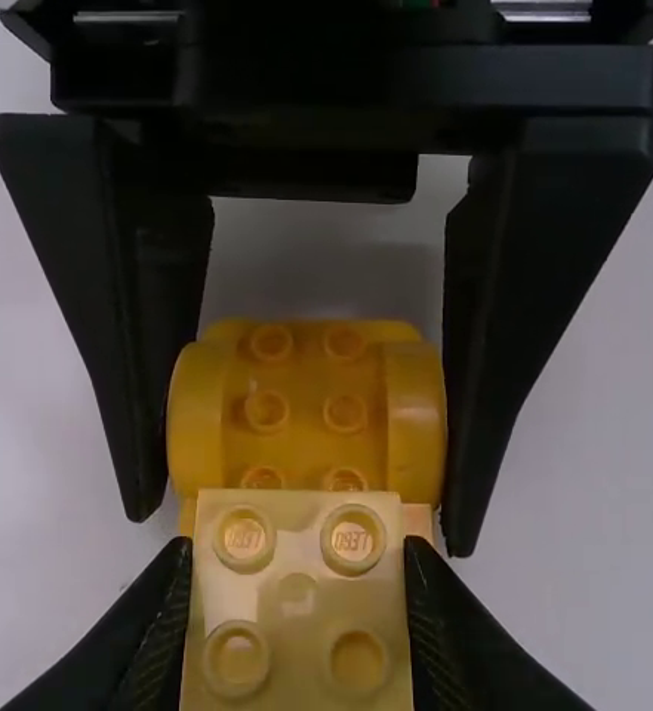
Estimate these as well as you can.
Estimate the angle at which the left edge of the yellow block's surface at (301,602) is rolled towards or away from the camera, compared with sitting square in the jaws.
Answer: 2° away
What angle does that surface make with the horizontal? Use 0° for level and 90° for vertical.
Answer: 2°
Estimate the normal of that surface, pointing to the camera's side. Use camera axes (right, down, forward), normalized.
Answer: x=0.01, y=-0.38, z=-0.93
